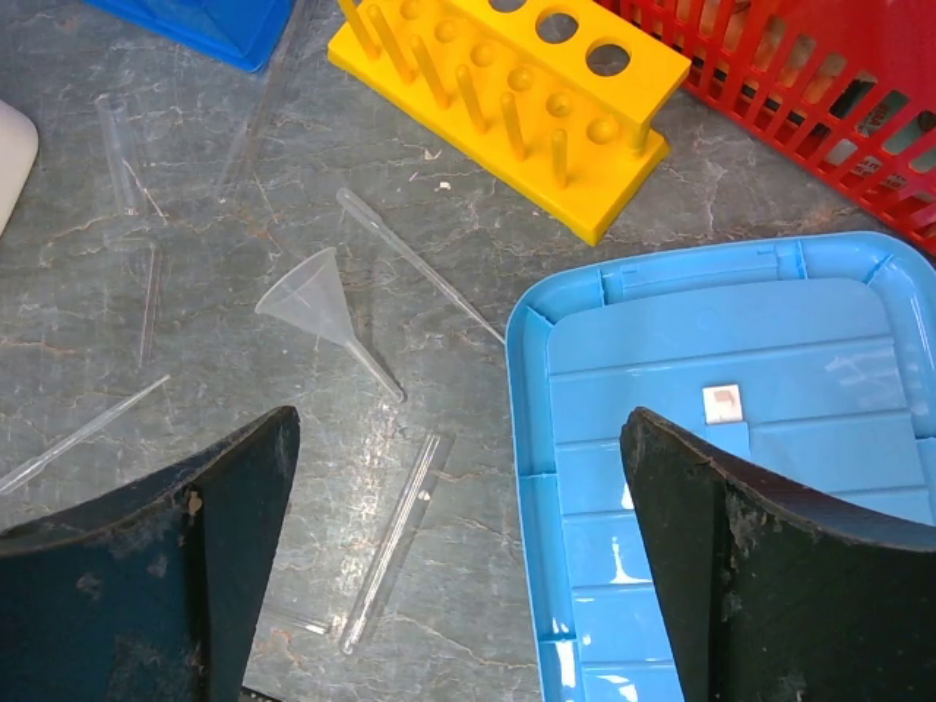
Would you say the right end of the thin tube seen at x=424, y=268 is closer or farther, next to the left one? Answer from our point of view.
closer
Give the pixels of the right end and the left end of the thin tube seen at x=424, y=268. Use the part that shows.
x=505, y=341 and x=338, y=191
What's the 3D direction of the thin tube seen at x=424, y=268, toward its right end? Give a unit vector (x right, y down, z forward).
[0.72, 0.66, -0.20]
